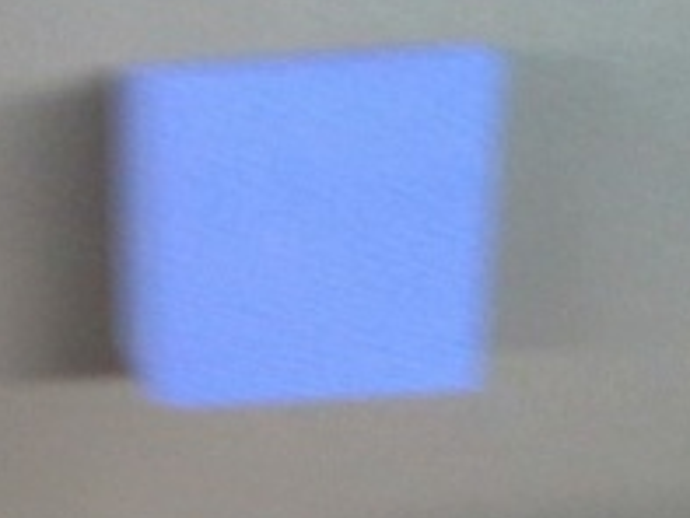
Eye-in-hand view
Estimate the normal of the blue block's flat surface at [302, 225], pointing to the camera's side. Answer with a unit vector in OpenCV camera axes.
[0.20, 0.19, -0.96]
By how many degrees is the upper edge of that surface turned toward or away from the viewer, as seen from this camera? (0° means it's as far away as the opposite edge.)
toward the viewer by 10 deg
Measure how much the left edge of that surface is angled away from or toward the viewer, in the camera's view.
toward the viewer by 10 deg
